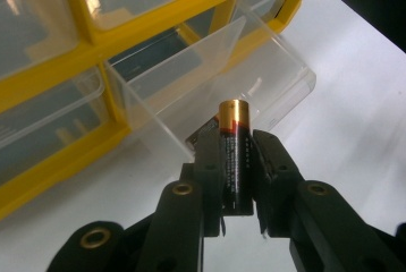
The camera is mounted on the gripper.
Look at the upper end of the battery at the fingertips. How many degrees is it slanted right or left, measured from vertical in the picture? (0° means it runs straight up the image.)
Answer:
3° left
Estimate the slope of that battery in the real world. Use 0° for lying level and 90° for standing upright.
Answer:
13°
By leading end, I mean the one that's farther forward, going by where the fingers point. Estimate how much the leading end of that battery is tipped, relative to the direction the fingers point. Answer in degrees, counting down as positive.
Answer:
-64
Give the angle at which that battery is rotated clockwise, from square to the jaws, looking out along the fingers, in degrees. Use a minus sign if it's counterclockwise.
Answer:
-2
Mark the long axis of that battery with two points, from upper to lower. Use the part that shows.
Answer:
(233, 100) and (238, 214)
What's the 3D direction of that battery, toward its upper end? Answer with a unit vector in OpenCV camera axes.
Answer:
(-0.03, -0.99, 0.15)
